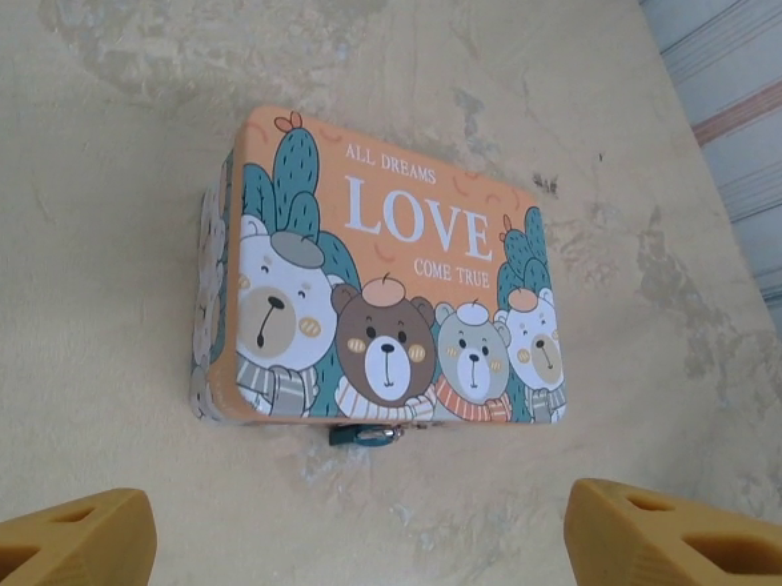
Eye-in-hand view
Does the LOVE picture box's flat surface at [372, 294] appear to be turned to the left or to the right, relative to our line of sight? To the right
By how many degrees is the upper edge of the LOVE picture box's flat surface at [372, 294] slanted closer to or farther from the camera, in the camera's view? Farther from the camera by 20 deg
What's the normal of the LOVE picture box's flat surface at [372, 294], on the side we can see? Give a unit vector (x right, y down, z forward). x=0.57, y=-0.29, z=-0.77
